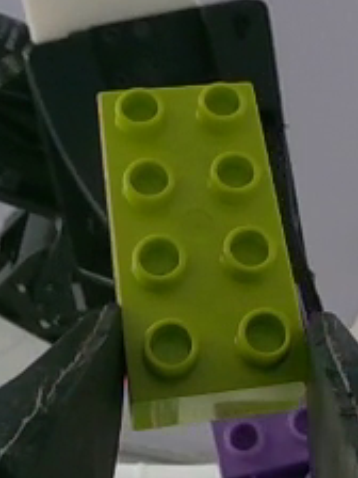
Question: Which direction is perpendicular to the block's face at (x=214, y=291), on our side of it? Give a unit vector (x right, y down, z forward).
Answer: [-0.02, -0.50, -0.86]

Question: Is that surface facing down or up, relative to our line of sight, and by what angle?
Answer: 27 deg up

